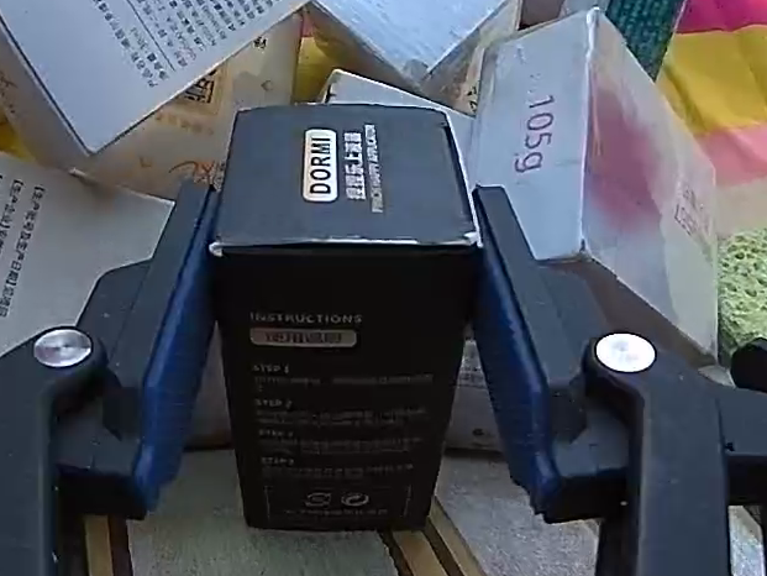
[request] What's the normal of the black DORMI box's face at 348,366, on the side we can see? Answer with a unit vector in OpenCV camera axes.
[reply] [0.08, 0.64, -0.76]
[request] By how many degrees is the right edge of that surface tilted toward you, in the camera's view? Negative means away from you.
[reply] -3
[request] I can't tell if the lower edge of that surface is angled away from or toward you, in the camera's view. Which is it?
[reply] Away
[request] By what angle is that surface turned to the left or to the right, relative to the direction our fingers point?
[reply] 1° right
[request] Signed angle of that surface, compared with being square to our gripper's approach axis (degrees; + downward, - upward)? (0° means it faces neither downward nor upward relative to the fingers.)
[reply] 4
